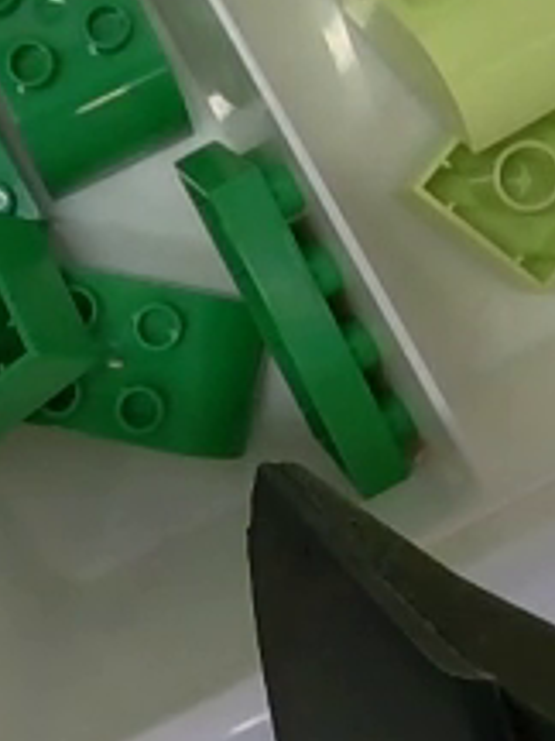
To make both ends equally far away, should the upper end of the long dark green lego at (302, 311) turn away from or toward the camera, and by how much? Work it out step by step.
Ends: upper (216, 139); lower (390, 486)
Axis, lower to upper (right, down, forward): [-0.42, -0.83, -0.36]
Result: turn it away from the camera by 20°
